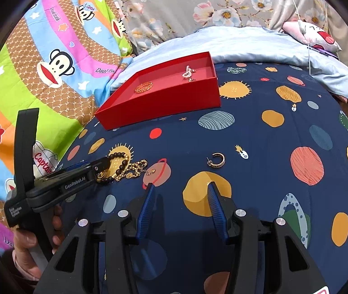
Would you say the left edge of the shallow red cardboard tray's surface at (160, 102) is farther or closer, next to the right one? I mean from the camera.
farther

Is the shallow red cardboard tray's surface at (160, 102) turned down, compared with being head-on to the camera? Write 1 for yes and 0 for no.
1

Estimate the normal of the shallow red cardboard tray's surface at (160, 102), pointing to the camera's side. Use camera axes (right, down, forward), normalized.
x=-0.14, y=0.78, z=-0.61

